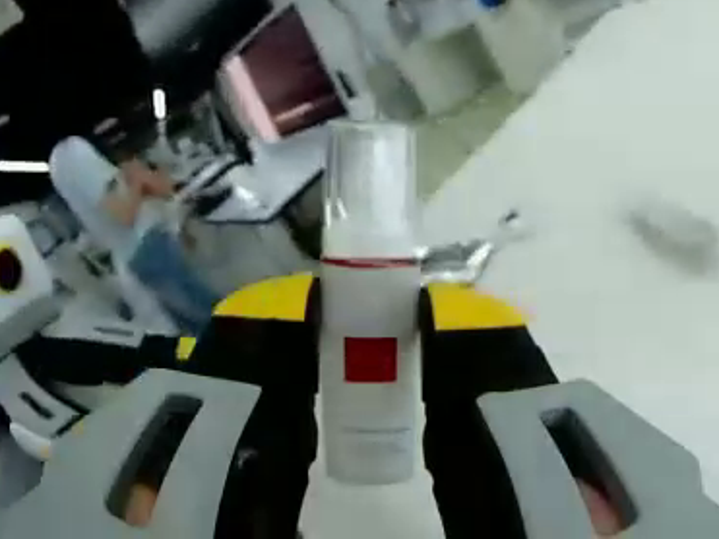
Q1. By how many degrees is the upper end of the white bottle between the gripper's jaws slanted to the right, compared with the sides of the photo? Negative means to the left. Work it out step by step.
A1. Ends: upper (369, 123); lower (372, 483)
Result: 0

